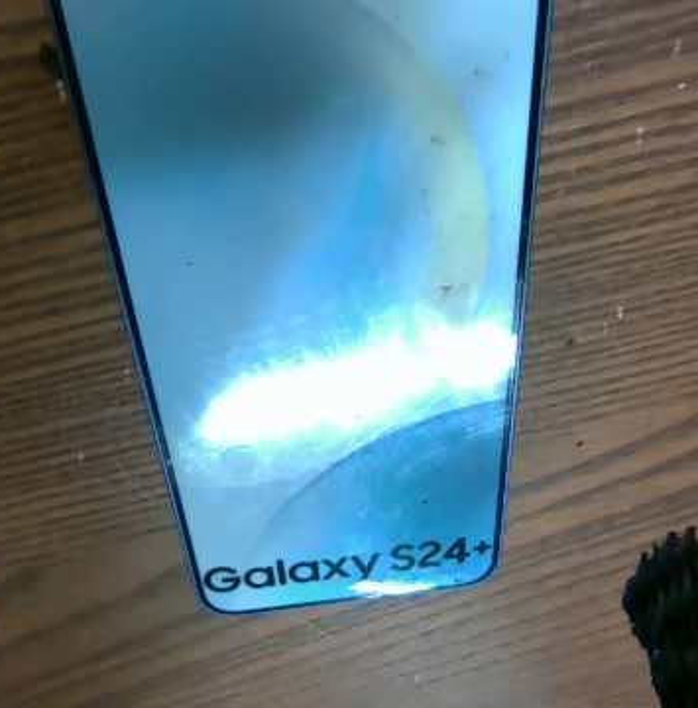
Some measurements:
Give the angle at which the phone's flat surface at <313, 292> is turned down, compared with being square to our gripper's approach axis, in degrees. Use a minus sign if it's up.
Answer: 3
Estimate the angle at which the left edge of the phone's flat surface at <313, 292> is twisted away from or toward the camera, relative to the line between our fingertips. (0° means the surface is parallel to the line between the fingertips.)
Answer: Toward the camera by 5°
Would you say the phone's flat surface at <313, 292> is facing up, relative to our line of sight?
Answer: No
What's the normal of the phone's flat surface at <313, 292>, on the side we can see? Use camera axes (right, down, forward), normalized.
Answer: [0.15, 0.49, -0.86]
